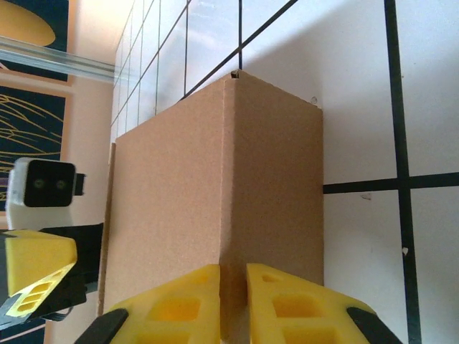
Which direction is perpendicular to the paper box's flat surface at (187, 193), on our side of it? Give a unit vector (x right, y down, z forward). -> [-0.80, -0.09, -0.59]
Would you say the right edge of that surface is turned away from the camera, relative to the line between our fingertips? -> no
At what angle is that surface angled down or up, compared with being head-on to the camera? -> up by 5 degrees
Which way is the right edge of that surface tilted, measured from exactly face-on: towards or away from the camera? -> towards the camera
